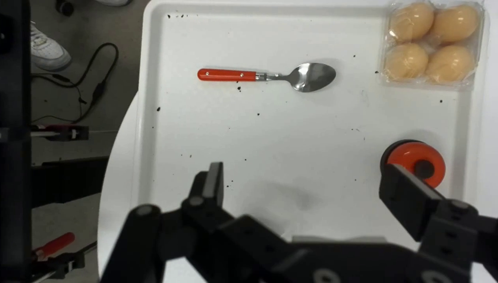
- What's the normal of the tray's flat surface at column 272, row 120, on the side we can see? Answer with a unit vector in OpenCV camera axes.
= [-0.13, 0.02, -0.99]
